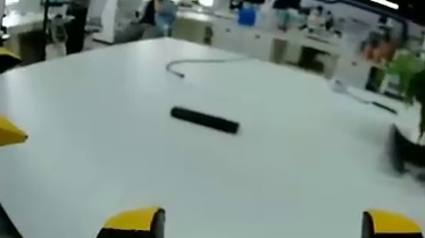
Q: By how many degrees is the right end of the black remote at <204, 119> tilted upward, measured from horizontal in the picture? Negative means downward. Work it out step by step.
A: Ends: right <238, 129>; left <171, 110>
Result: -16
